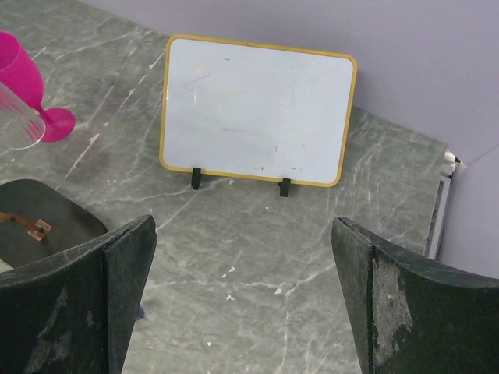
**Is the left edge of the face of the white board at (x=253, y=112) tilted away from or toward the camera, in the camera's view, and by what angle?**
0°.

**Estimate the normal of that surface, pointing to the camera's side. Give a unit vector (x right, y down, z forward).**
[-0.01, 0.18, -0.98]

